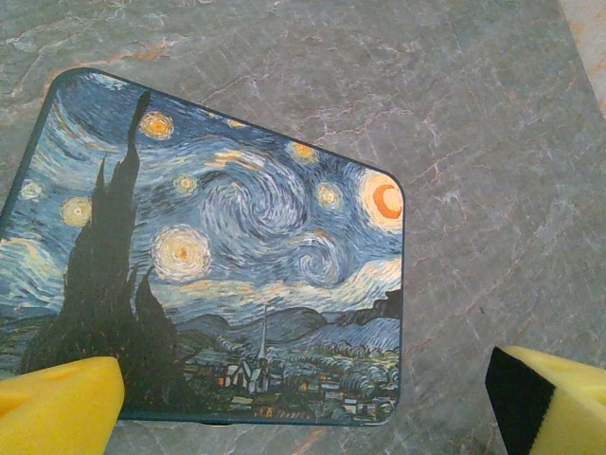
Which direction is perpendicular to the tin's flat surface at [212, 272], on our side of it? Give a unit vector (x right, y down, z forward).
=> [0.45, -0.23, -0.86]
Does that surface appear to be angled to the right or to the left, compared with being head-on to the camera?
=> right
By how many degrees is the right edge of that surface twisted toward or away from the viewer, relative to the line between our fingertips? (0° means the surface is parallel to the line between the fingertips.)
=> away by 28°
